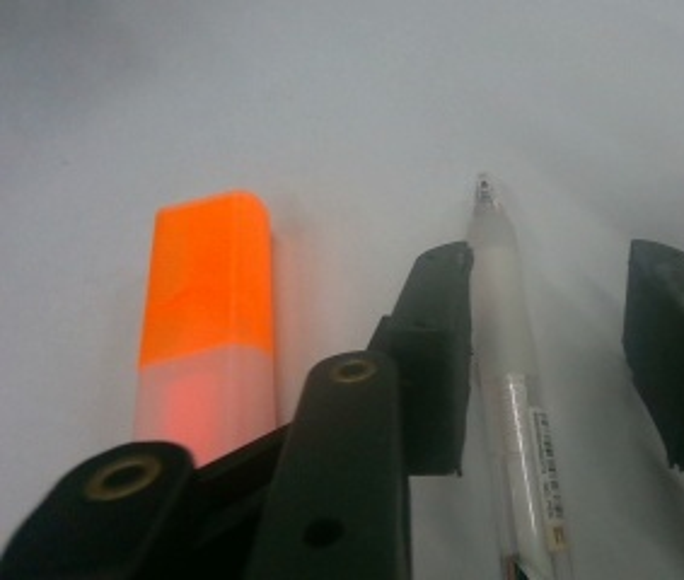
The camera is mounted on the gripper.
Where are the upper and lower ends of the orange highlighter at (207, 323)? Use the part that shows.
(217, 188) and (198, 463)
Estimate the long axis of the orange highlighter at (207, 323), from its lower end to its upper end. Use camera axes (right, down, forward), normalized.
x=-0.06, y=-0.85, z=0.52
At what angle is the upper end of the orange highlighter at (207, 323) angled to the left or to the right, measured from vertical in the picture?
4 degrees right
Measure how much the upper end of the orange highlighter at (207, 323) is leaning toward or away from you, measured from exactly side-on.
30 degrees away
